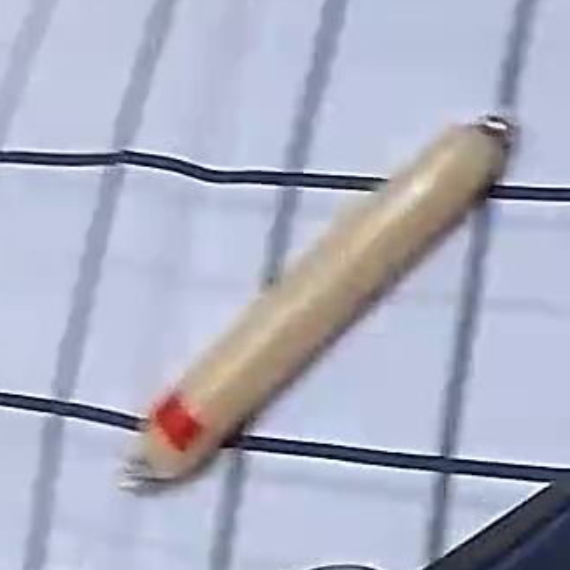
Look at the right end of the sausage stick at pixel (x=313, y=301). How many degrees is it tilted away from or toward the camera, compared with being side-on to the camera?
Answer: 2° toward the camera.
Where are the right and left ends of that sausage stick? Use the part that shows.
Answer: (x=511, y=122) and (x=126, y=488)
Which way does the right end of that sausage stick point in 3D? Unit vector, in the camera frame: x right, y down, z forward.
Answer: x=0.75, y=-0.66, z=-0.05
